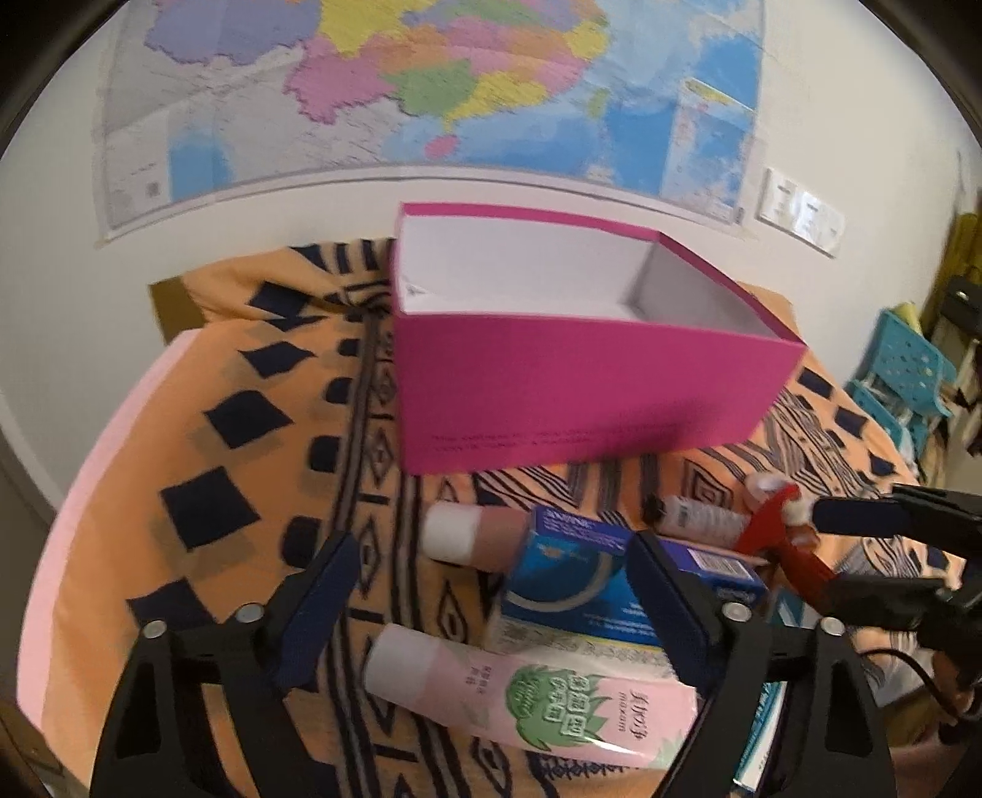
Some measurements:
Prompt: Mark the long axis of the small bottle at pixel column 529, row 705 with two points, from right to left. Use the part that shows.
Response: column 695, row 722 and column 369, row 655

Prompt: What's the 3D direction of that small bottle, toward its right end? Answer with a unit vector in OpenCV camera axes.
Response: [0.94, 0.34, -0.05]

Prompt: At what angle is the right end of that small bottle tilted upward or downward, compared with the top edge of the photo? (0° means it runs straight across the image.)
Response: 12 deg downward

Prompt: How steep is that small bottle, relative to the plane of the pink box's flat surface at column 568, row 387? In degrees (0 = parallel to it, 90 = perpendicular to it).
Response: 26 deg

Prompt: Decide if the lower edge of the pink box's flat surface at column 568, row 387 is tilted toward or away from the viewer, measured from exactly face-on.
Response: away from the viewer

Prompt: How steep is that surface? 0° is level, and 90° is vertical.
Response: 87 deg

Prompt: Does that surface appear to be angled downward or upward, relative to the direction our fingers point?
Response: downward

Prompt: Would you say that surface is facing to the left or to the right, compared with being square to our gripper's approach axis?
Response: to the right

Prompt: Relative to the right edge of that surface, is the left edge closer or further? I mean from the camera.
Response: closer

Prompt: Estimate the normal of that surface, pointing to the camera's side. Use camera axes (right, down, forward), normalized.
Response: [0.19, 0.66, -0.73]

